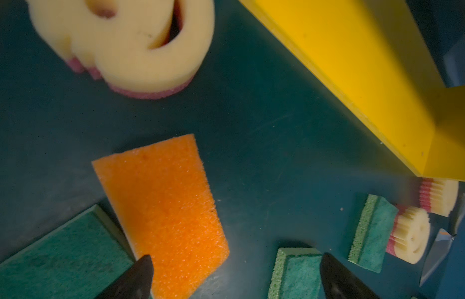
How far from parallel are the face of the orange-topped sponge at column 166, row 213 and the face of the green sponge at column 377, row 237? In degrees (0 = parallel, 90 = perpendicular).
3°
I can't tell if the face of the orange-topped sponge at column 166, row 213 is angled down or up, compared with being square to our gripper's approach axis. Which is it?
up
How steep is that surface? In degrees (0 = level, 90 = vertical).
3°
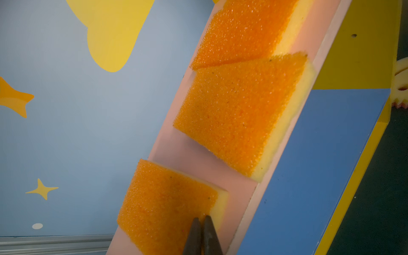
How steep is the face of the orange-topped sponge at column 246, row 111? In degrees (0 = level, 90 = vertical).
4°
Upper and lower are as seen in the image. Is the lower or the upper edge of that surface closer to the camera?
lower
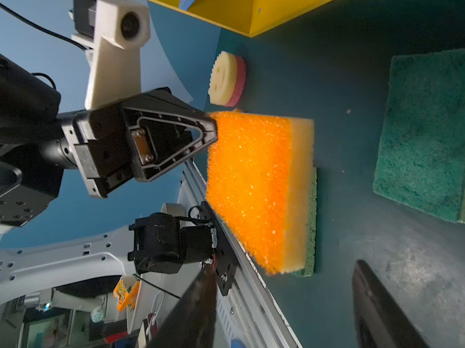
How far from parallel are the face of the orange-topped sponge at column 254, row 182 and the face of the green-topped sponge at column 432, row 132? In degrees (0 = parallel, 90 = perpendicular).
5°
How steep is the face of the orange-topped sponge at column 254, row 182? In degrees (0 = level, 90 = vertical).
5°
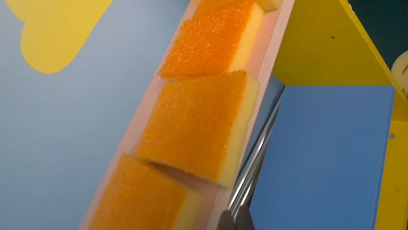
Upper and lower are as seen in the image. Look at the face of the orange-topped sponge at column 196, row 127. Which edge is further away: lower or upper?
upper
